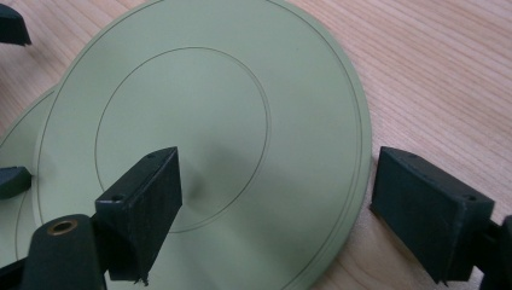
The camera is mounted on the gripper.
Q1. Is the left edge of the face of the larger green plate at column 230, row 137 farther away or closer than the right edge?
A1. Farther away

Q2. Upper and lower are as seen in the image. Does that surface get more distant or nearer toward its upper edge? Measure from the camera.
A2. More distant

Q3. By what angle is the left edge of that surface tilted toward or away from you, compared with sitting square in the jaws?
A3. 11 degrees away from me

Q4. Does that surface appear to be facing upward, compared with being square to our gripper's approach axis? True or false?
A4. True

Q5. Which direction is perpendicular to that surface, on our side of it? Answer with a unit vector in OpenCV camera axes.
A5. x=-0.19, y=-0.23, z=-0.95

